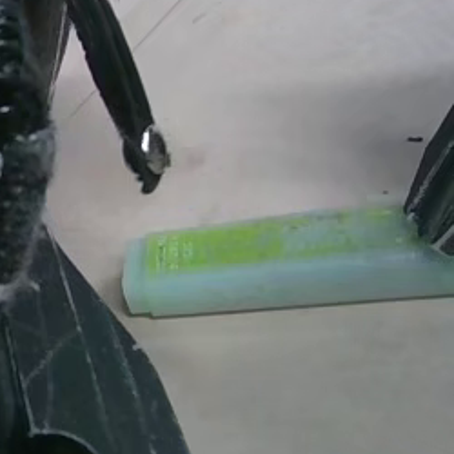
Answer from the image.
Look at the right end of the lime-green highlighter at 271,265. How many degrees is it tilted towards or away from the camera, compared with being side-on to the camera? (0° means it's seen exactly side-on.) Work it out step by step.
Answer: Ends: right 450,247; left 121,280
Axis, left to right (right, down, forward): x=0.98, y=-0.16, z=-0.14
Result: towards by 6 degrees
